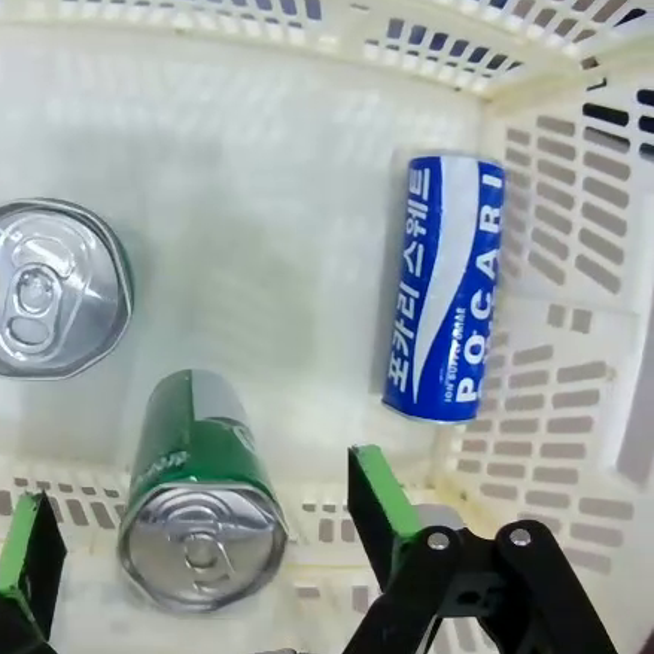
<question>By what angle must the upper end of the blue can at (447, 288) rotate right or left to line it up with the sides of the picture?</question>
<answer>turn it 7° left</answer>
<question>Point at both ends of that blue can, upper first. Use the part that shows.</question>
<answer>(458, 155) and (427, 420)</answer>
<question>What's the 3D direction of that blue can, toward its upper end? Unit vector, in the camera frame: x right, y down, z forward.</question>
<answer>x=0.12, y=-0.98, z=-0.13</answer>
